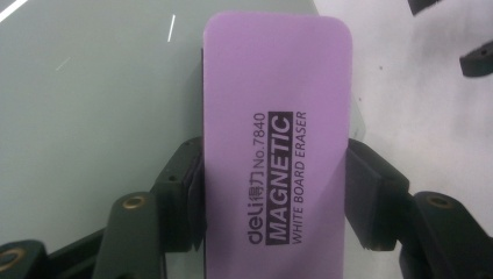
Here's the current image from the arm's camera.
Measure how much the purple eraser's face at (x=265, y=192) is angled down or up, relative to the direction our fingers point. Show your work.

Normal (right, down, forward): [0.13, 0.08, -0.99]
Fingers: [0.00, -0.30, 0.95]
Result: 13 degrees up

